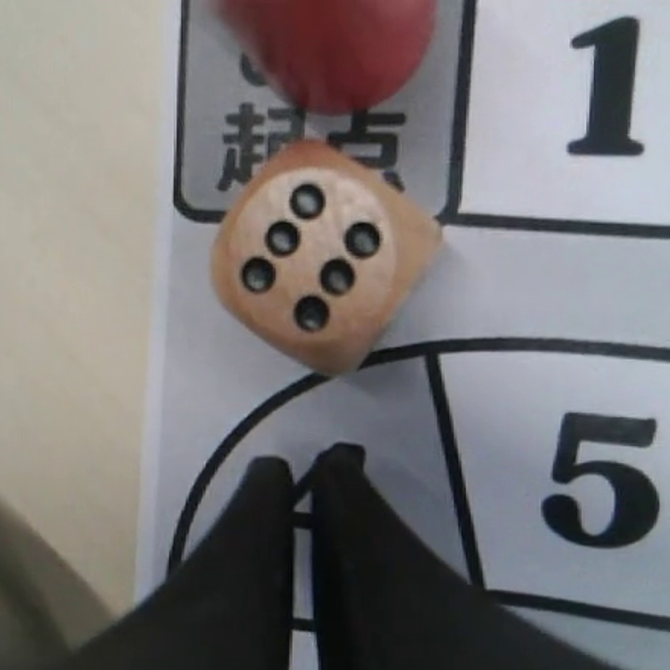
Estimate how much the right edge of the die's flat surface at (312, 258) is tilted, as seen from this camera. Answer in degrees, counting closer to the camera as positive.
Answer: 6
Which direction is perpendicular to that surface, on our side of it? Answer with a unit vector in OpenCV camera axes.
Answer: [-0.08, 0.06, -0.99]
